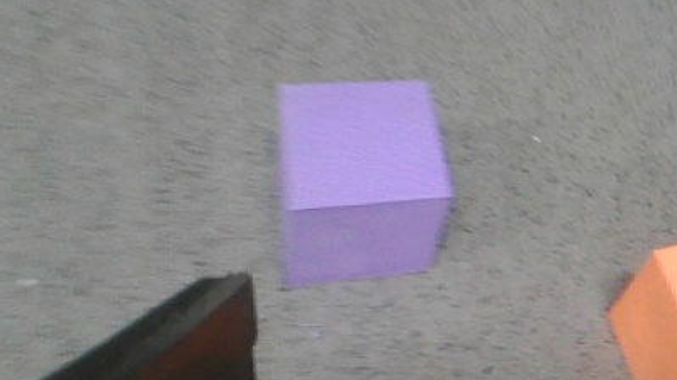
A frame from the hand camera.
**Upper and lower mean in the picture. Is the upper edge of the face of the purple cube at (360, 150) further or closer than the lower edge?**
further

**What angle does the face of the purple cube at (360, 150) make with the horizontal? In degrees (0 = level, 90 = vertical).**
1°

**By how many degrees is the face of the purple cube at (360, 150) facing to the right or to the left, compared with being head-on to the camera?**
right by 4°

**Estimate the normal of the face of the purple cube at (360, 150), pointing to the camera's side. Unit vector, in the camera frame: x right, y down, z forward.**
(0.04, -0.58, -0.82)

